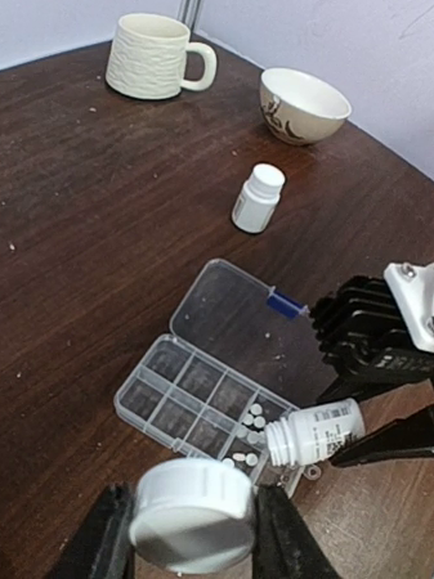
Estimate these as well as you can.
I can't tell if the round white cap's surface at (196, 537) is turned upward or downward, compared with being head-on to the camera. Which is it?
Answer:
Downward
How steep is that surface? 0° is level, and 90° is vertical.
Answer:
59 deg
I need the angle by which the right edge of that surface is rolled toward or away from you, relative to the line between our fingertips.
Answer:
2 deg toward me
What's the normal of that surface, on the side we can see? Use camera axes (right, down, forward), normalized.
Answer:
x=0.01, y=0.35, z=-0.94
